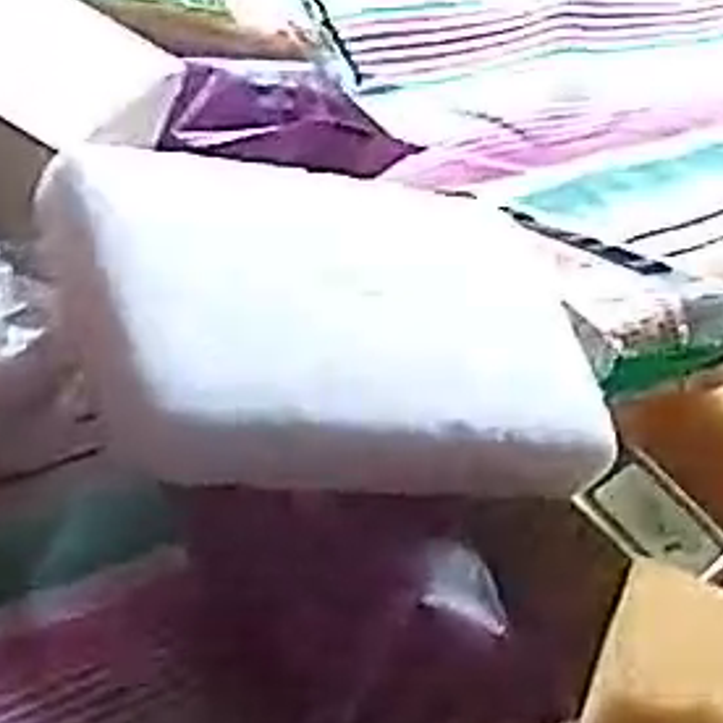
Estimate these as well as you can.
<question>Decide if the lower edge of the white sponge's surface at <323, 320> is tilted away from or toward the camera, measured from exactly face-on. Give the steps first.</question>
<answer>Normal (right, down, forward): x=0.49, y=-0.59, z=-0.65
Result: Toward</answer>
